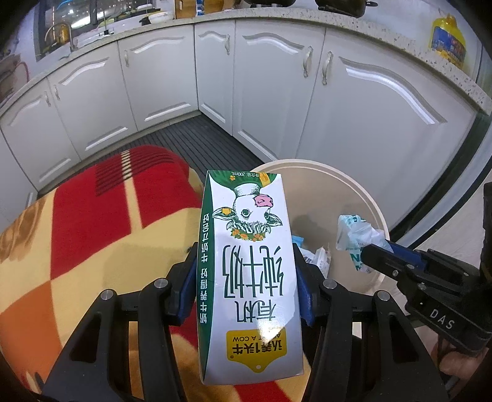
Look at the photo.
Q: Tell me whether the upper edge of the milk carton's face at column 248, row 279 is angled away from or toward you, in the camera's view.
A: away from me
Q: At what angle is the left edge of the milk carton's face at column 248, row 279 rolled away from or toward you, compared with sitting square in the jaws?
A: 7 degrees toward me
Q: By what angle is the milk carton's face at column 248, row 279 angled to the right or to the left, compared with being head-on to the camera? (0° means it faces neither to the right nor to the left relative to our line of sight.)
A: 8 degrees to the right
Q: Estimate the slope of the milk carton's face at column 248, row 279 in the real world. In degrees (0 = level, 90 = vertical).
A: 7 degrees
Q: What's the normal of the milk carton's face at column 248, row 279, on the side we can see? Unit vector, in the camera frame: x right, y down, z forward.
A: x=0.13, y=-0.53, z=-0.84
